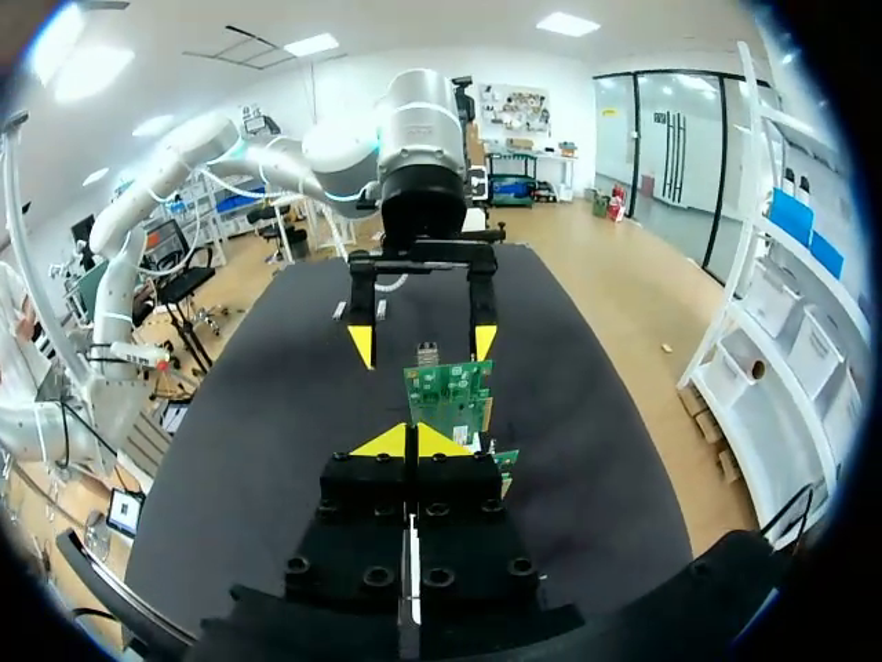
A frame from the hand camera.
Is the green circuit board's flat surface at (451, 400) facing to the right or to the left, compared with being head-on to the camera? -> Right
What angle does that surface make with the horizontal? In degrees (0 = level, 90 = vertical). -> 90 deg
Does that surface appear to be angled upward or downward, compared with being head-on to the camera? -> Down
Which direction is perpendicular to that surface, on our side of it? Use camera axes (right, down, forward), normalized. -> [0.13, 0.62, -0.77]
